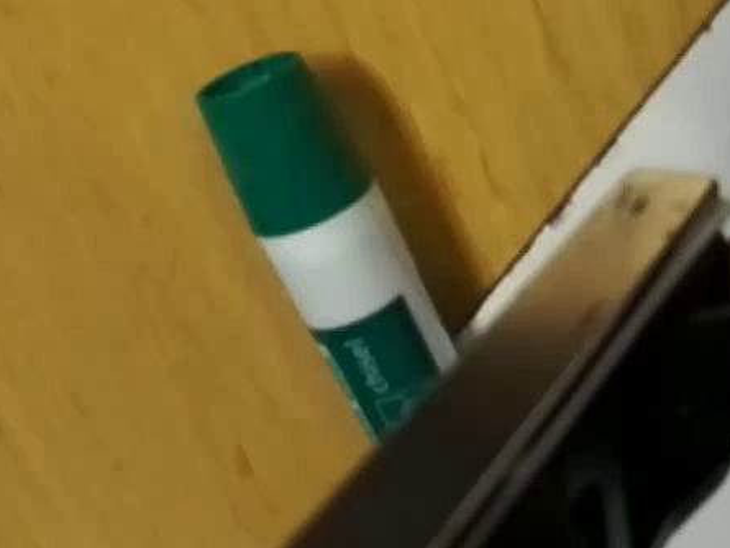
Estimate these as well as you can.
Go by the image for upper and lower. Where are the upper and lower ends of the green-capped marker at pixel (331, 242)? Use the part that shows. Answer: (236, 68) and (425, 413)
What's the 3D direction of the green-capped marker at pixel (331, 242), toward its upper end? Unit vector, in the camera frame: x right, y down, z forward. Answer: [-0.45, -0.84, -0.30]
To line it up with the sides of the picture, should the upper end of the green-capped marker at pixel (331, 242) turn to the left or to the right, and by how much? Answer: Turn it right by 29°.
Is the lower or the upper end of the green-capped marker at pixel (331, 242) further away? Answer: Lower.
